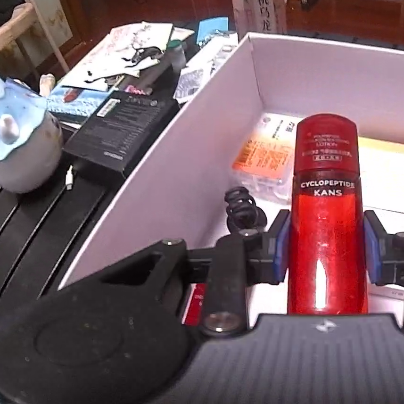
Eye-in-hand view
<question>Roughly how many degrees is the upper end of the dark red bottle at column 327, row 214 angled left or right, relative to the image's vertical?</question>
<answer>0°.</answer>
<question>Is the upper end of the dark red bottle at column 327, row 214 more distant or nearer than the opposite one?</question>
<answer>More distant.</answer>
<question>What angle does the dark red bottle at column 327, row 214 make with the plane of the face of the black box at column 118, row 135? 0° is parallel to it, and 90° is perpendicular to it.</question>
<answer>11°.</answer>
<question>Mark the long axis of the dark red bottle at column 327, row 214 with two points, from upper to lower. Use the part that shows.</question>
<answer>column 328, row 114 and column 326, row 314</answer>
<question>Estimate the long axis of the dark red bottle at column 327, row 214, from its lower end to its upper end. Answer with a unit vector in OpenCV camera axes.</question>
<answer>x=0.17, y=-0.91, z=0.36</answer>
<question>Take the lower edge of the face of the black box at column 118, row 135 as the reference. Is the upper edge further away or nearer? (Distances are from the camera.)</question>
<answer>Further away.</answer>
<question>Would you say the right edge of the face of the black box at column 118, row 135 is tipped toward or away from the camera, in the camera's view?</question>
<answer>Toward the camera.</answer>
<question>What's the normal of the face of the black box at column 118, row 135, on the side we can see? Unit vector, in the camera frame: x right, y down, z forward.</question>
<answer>x=-0.28, y=-0.57, z=-0.78</answer>
